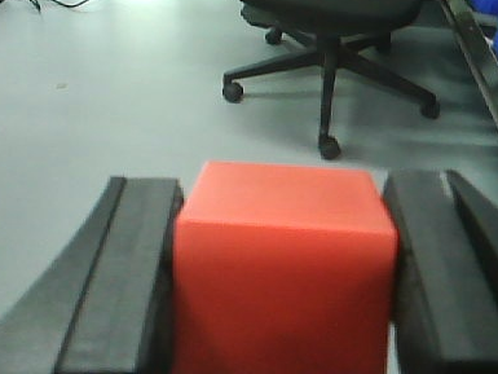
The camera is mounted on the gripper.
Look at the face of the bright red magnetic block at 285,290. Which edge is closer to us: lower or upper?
Upper
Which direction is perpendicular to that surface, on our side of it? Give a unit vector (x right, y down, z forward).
x=-0.03, y=0.42, z=-0.91
